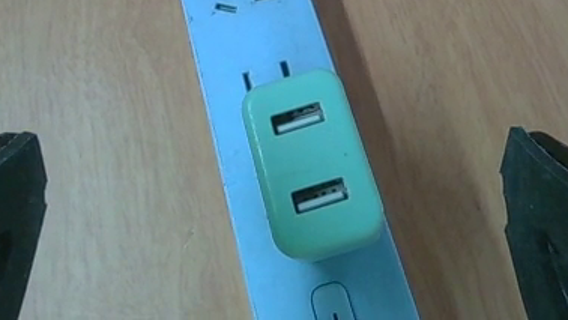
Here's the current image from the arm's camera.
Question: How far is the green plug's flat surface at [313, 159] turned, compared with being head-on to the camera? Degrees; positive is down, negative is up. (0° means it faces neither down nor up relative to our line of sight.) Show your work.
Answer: Normal (right, down, forward): [-0.10, -0.14, -0.99]
Result: -8

